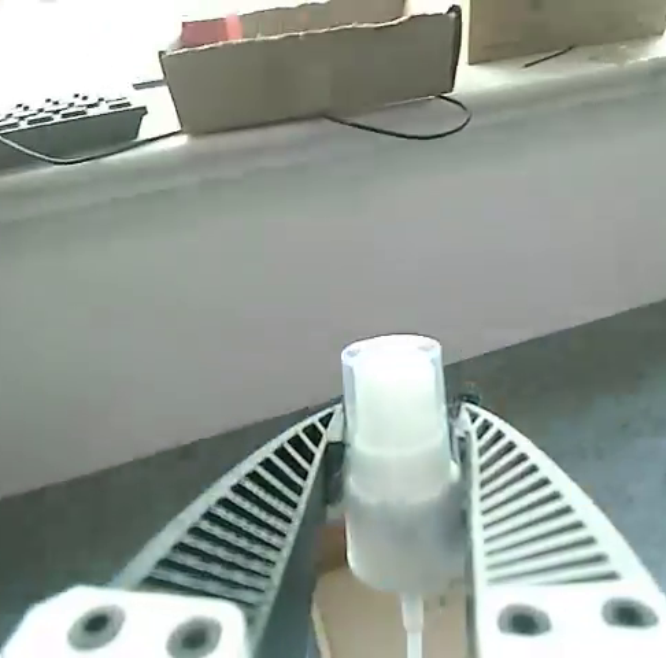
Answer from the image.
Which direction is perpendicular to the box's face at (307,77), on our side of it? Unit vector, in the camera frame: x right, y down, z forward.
x=0.11, y=0.69, z=-0.72
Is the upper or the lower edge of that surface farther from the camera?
lower
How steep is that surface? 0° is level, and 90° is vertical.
80 degrees
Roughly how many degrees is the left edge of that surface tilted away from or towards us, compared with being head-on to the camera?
5 degrees towards
